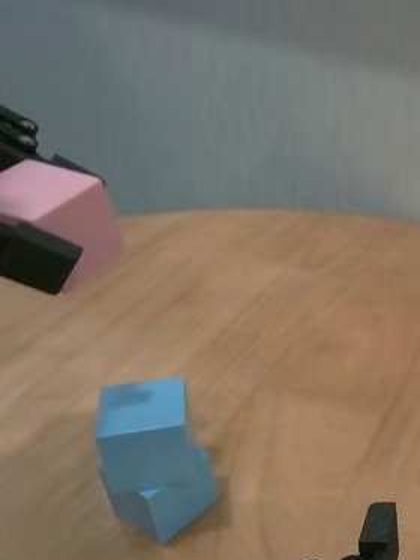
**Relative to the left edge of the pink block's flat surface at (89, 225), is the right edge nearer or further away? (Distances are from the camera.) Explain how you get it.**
Normal (right, down, forward): (0.76, 0.13, -0.63)
Result: Further away.

